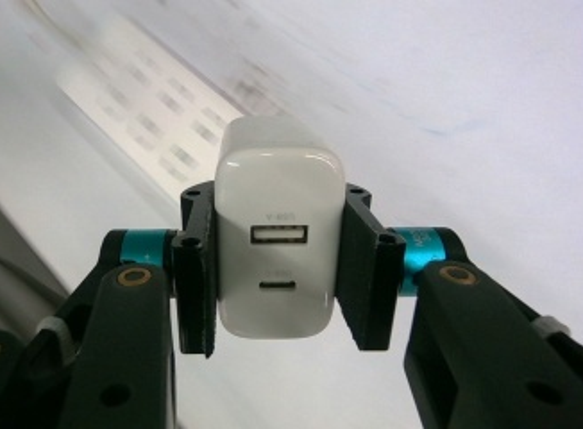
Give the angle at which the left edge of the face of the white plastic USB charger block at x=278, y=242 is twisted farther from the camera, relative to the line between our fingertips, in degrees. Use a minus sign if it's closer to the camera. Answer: 1
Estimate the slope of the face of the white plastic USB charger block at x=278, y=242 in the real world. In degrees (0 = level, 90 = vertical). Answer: 26°
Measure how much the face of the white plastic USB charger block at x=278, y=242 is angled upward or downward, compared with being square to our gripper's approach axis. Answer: 0°
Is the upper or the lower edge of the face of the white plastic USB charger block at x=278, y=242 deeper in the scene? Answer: the lower edge
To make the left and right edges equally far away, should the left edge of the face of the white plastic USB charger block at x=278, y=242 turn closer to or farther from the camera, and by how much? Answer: turn it 5° farther from the camera
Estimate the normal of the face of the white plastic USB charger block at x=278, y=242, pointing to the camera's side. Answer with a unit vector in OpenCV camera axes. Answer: [0.12, 0.31, -0.94]
